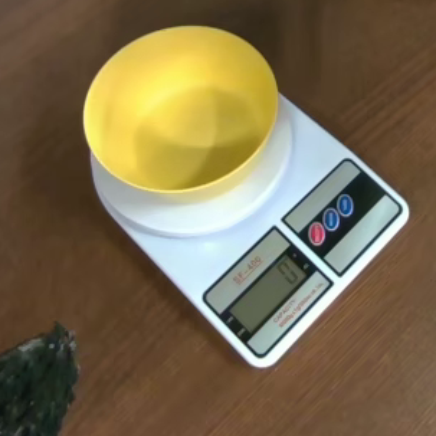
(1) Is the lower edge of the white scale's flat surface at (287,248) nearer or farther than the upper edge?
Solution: nearer
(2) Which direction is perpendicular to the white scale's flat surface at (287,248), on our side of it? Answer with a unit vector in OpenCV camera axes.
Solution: (-0.10, -0.28, -0.95)
